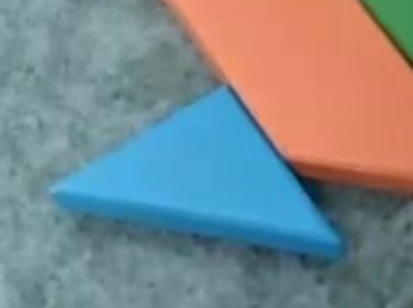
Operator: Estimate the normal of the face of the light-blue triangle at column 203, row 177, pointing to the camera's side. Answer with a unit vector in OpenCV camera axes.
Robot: [0.00, -0.41, -0.91]
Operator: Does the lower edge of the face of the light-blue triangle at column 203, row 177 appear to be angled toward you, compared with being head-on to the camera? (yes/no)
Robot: yes
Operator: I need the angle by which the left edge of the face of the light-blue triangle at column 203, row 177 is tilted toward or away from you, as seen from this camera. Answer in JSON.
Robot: {"direction": "none", "degrees": 0}
